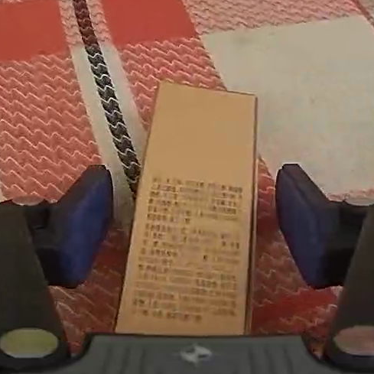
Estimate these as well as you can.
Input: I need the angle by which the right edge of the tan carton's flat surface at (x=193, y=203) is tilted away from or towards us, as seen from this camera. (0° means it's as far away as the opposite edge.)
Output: 6° away.
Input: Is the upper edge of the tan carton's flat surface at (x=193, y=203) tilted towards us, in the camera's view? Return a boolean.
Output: False
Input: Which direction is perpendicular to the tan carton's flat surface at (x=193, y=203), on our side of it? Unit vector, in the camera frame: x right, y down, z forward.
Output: [0.08, -0.54, -0.84]
